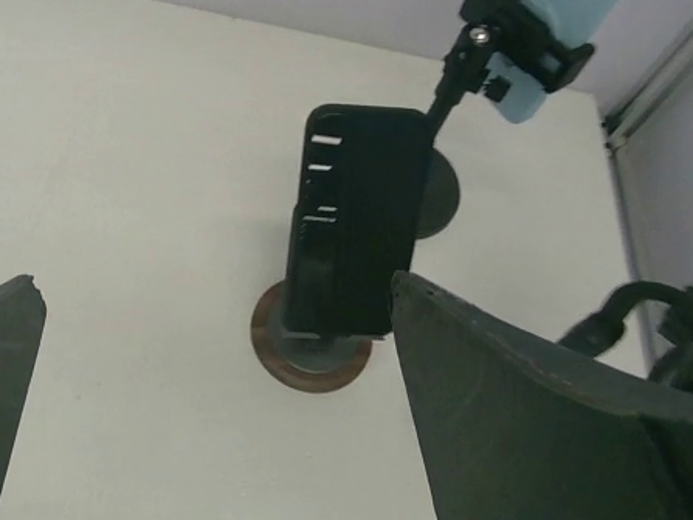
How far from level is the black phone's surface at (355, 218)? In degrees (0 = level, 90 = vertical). 54 degrees.
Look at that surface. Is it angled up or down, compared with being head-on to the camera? Down.
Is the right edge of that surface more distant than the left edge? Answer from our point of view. Yes.
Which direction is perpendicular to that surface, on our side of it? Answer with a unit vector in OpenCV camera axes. x=0.13, y=0.40, z=-0.91
